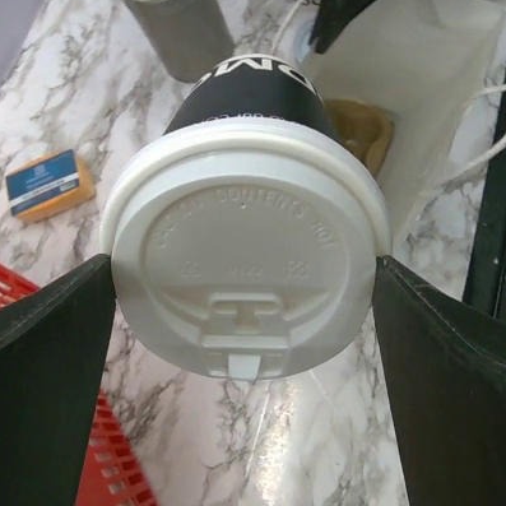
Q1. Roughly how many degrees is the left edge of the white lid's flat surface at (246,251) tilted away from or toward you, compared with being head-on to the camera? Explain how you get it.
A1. Normal (right, down, forward): x=-0.04, y=0.53, z=-0.85
Result: away from me by 4°

